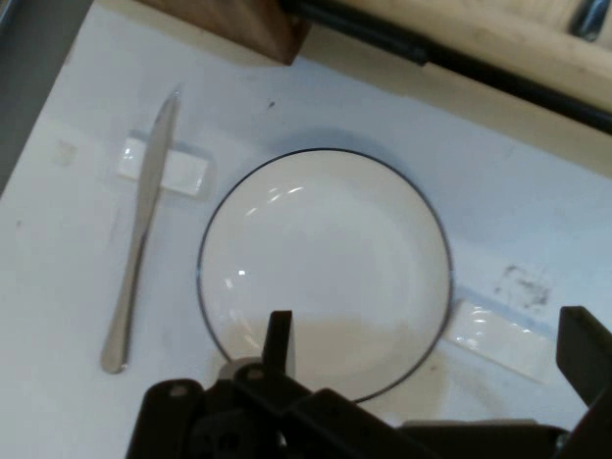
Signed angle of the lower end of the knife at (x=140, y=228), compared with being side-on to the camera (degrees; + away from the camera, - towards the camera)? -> -2
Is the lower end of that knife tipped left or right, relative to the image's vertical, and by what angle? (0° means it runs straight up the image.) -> 11° left
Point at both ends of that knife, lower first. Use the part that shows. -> (x=110, y=374) and (x=169, y=87)
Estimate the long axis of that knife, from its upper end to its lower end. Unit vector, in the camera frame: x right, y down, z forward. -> x=-0.17, y=0.98, z=-0.09
